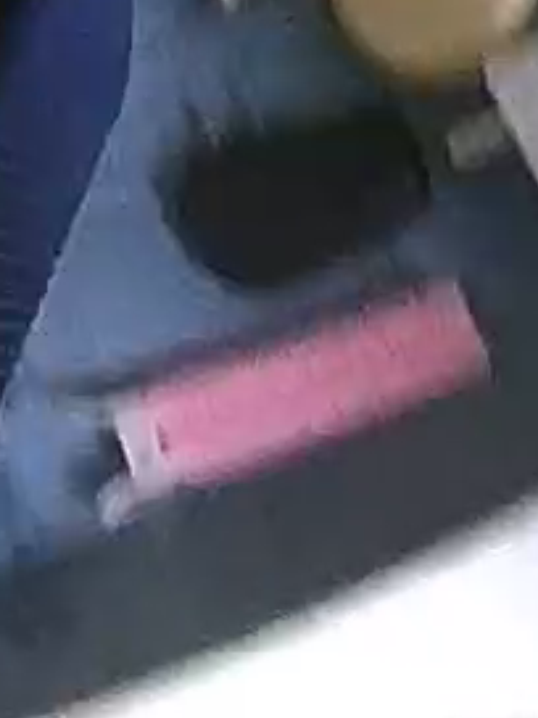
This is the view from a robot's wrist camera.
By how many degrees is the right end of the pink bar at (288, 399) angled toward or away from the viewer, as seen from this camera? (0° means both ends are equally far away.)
toward the viewer by 9°
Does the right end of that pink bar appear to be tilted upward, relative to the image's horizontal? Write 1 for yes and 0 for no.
1
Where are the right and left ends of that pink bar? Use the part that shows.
(478, 325) and (96, 465)
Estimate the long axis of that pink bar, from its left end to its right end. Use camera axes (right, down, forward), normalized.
x=0.92, y=-0.37, z=-0.16
